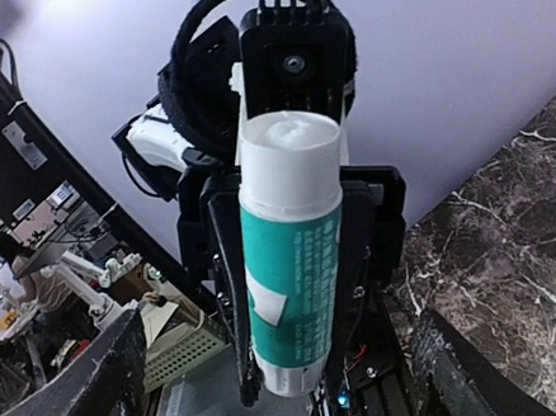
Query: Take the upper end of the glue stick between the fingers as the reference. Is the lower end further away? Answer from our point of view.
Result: Yes.
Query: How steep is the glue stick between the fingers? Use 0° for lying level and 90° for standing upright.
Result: 50 degrees.
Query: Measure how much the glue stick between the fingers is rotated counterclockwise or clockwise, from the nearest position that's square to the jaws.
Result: 1 degree counterclockwise.
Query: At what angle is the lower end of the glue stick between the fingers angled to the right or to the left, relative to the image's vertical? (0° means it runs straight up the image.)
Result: 0 degrees.
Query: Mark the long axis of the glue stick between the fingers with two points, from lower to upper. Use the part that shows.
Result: x=290, y=396 and x=288, y=112
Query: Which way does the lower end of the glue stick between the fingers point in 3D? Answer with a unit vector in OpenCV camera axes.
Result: x=0.02, y=0.86, z=0.51
